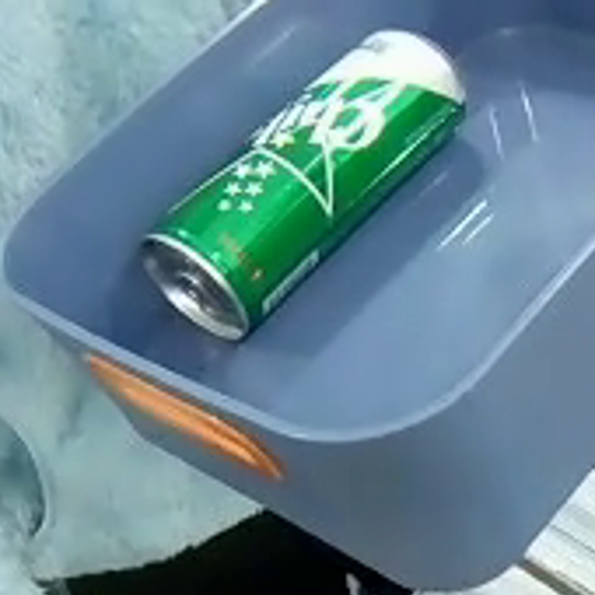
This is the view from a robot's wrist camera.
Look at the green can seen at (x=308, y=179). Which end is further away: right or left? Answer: Right.
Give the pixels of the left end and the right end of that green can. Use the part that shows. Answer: (x=177, y=310) and (x=443, y=54)
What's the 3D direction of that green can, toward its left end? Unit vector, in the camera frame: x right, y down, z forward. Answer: x=-0.63, y=0.68, z=-0.37
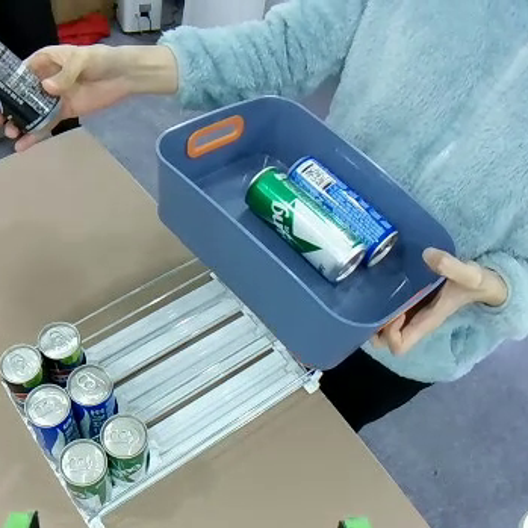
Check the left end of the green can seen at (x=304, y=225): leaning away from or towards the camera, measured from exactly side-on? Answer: Away.
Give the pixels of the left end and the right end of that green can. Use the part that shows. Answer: (x=253, y=179) and (x=353, y=271)
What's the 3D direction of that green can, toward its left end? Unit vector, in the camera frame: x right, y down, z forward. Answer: x=-0.69, y=-0.67, z=0.27
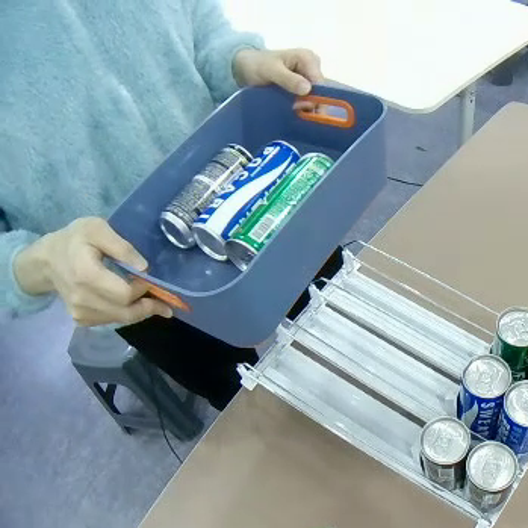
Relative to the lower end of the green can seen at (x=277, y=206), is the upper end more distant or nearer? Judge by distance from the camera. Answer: More distant.
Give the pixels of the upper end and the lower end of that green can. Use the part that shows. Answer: (x=324, y=152) and (x=232, y=262)
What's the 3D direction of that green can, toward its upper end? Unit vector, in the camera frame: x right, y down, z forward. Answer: x=0.57, y=-0.74, z=0.34
